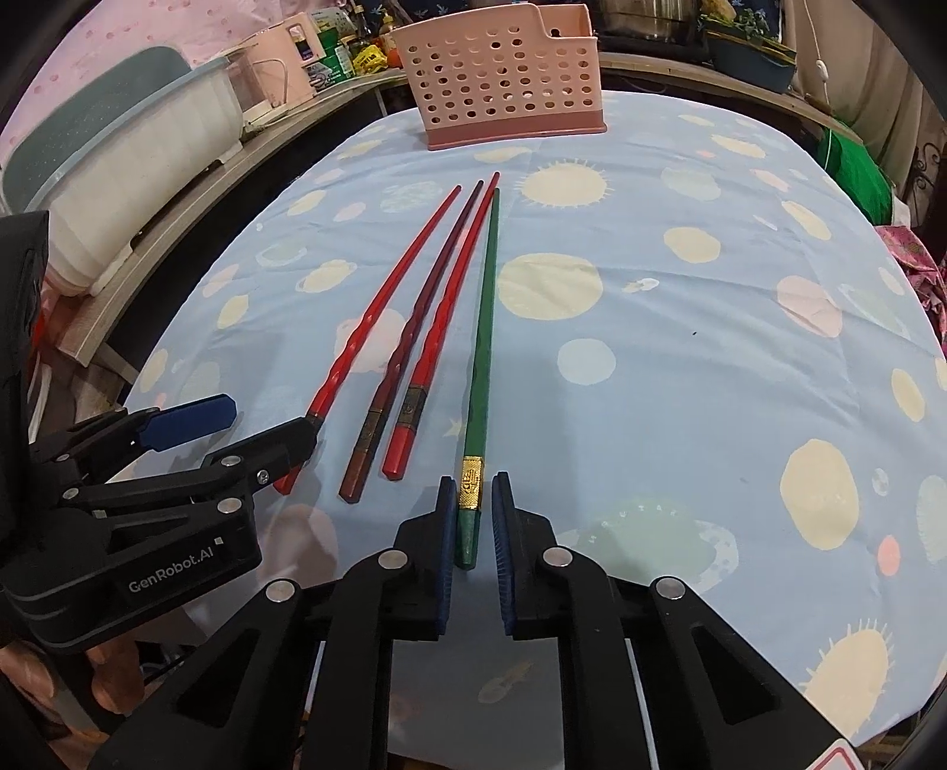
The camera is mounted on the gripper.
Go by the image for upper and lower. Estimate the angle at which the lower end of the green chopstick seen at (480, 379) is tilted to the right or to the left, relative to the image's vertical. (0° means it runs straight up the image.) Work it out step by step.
Ends: lower (463, 570); upper (496, 188)
Result: 5° left
